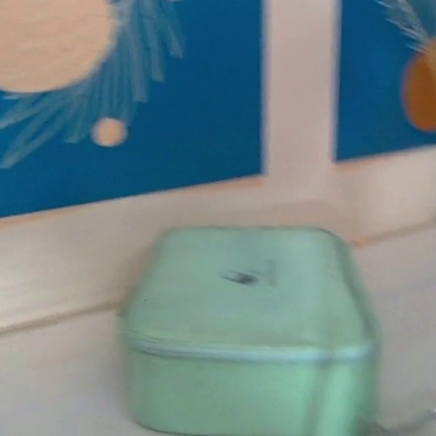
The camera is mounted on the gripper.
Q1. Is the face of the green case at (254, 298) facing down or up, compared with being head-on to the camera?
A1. Up.

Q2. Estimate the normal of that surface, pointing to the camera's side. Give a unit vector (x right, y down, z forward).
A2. [-0.01, -0.93, -0.38]

